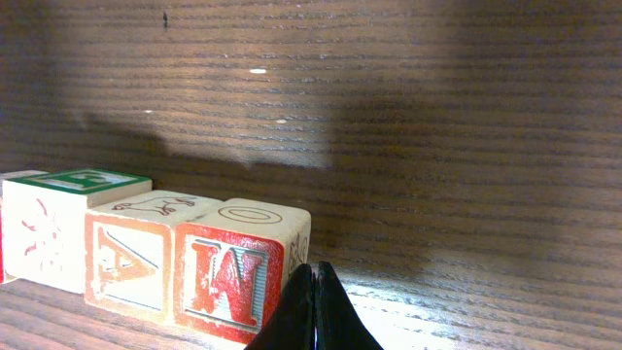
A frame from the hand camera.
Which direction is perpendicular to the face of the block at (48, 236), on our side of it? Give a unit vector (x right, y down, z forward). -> (-0.19, 0.07, -0.98)
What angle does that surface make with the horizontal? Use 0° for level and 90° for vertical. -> 4 deg
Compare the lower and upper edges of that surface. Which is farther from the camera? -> lower
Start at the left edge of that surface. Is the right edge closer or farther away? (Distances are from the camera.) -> closer
